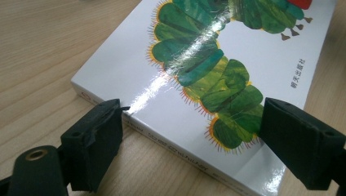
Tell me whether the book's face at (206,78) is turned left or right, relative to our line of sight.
right

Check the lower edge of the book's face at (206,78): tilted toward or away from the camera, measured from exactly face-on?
toward

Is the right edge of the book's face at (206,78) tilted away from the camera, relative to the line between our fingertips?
yes

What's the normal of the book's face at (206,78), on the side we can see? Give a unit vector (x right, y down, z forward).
(0.14, -0.37, -0.92)

